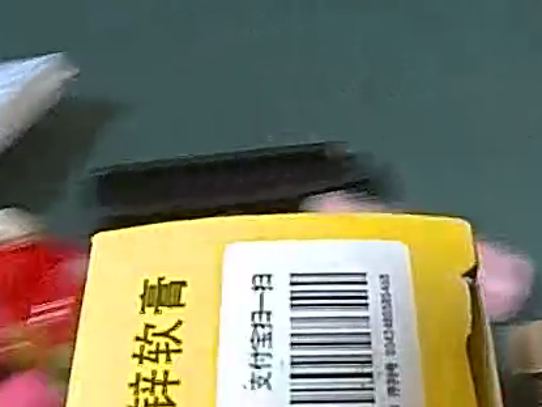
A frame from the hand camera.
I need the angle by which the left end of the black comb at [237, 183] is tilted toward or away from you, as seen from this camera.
toward by 20°

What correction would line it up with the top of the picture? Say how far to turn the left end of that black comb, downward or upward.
turn it up by 7°

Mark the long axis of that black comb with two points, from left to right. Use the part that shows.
[90, 201] and [385, 165]

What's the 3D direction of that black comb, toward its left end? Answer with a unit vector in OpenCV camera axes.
(-0.92, 0.12, -0.36)

